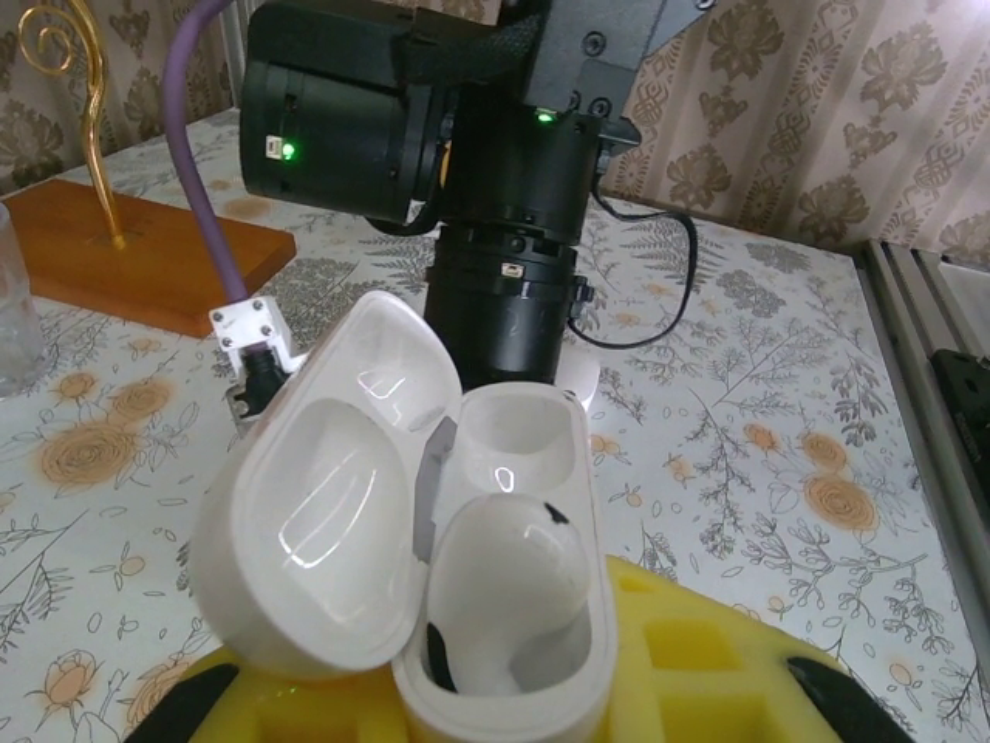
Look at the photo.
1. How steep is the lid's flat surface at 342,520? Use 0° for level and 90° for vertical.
40°
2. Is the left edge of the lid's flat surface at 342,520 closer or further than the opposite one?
closer
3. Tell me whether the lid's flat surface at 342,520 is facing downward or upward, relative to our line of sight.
up
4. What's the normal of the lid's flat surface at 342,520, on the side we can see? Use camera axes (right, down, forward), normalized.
[0.72, -0.59, -0.37]
